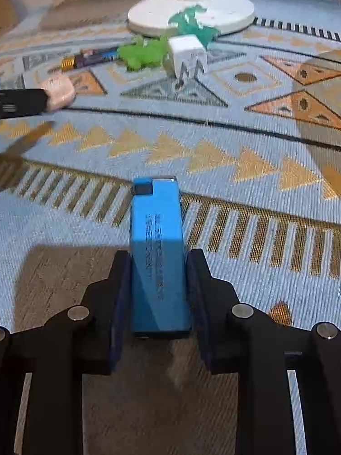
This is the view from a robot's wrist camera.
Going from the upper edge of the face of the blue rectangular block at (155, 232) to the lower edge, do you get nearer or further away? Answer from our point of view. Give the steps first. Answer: Normal (right, down, forward): (-0.01, -0.51, -0.86)
Result: nearer
